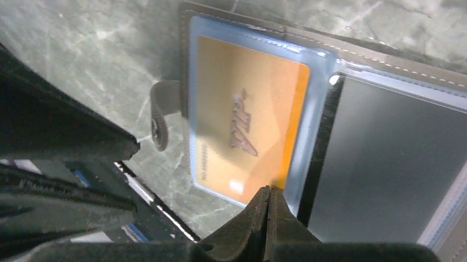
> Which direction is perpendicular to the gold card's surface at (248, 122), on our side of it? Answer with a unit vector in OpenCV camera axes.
x=-0.56, y=0.35, z=-0.75
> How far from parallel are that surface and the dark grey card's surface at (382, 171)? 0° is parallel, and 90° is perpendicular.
2 degrees
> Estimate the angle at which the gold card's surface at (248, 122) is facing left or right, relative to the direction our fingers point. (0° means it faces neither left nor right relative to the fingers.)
Left by 27 degrees
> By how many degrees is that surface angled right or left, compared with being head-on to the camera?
Left by 33 degrees
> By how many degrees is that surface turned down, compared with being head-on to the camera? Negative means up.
22
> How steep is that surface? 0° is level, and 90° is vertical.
3 degrees
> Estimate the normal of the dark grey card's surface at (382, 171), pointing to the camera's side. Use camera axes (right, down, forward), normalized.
x=-0.53, y=0.33, z=-0.78
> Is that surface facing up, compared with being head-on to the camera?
Nope
